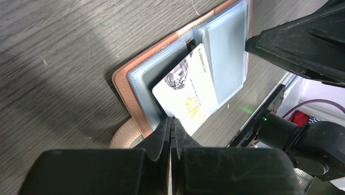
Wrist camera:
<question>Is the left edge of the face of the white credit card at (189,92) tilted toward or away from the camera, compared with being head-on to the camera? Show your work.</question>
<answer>Normal (right, down, forward): (0.65, 0.39, -0.66)
Result: toward</answer>
